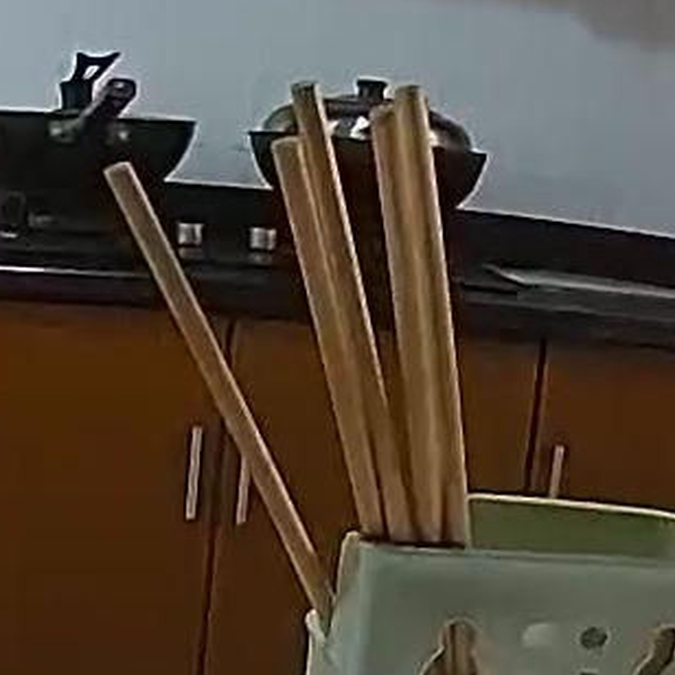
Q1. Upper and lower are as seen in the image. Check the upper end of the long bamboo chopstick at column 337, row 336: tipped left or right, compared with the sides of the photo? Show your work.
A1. Ends: upper column 291, row 135; lower column 378, row 538
Result: left

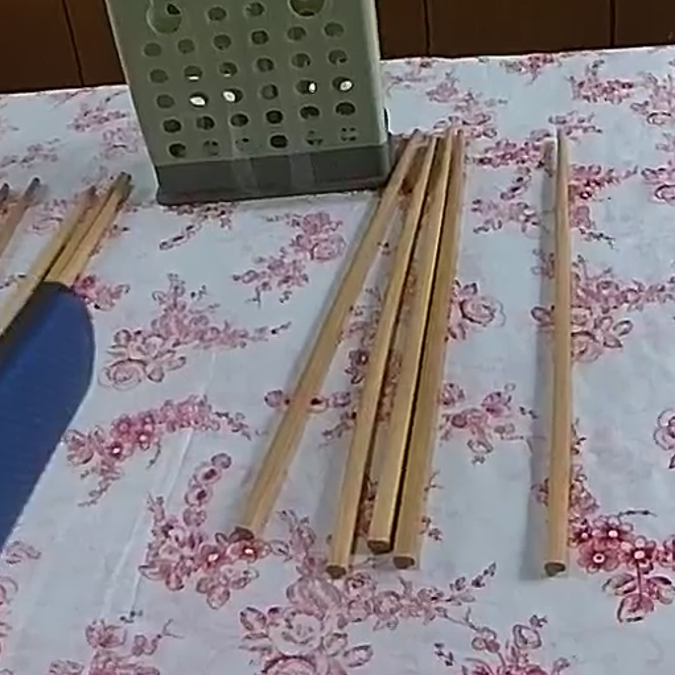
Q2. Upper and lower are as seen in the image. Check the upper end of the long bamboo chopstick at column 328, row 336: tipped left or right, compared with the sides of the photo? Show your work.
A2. Ends: upper column 416, row 133; lower column 242, row 537
Result: right

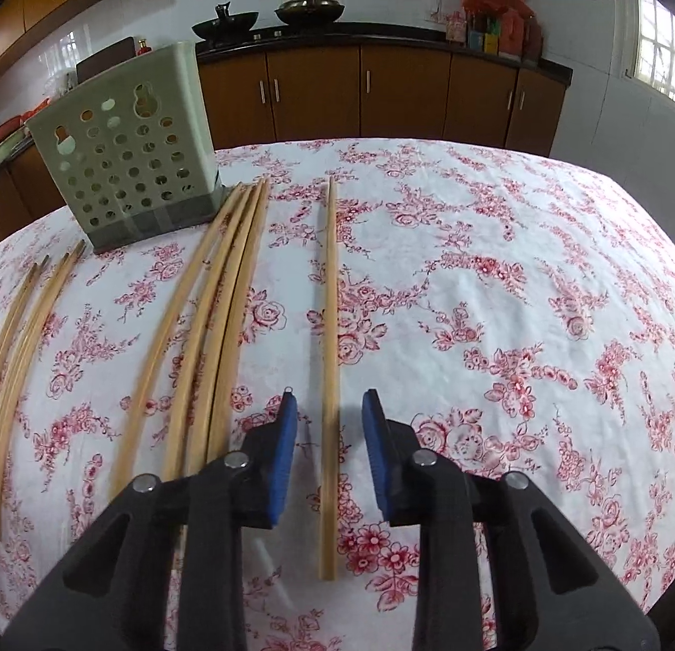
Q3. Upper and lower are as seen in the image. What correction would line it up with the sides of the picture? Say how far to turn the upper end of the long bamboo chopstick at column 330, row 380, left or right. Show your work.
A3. Ends: upper column 332, row 177; lower column 329, row 580
Result: 0°

